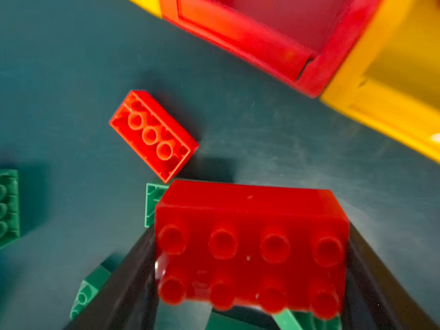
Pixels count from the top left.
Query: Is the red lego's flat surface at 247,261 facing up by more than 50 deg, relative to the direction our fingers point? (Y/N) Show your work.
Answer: Normal (right, down, forward): (-0.14, 0.24, -0.96)
Fingers: (0.04, -0.66, 0.75)
Result: N
